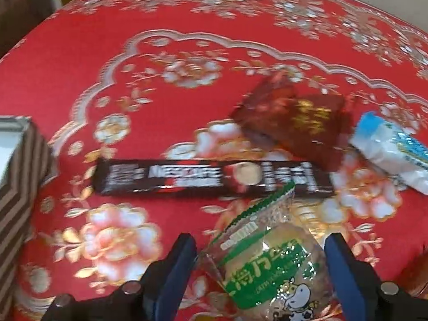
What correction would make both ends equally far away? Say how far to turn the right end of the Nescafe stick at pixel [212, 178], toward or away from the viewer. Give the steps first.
Ends: right [334, 178]; left [91, 176]
Axis, left to right (right, down, forward): x=1.00, y=0.02, z=0.05
Result: turn it toward the viewer by 3 degrees

